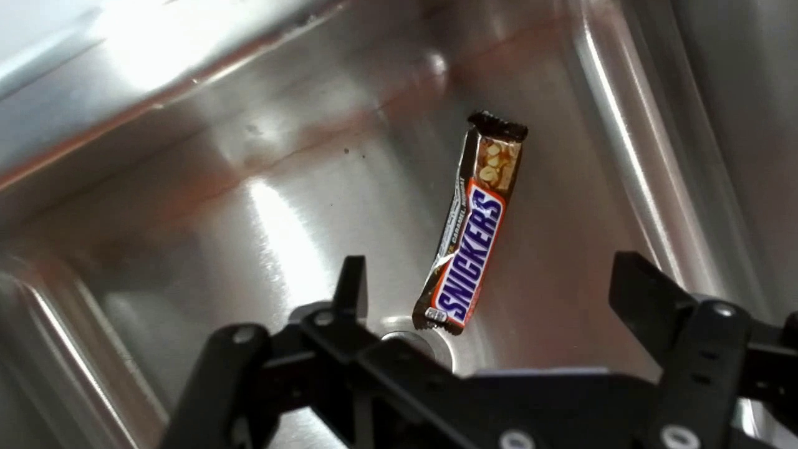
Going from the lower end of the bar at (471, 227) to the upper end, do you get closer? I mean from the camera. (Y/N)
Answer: Y
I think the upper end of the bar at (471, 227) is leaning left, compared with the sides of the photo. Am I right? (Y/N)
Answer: N
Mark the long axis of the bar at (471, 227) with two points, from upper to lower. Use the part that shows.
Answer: (507, 117) and (436, 335)
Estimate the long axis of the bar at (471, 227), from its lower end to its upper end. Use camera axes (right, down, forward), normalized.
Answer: (0.26, -0.93, -0.25)
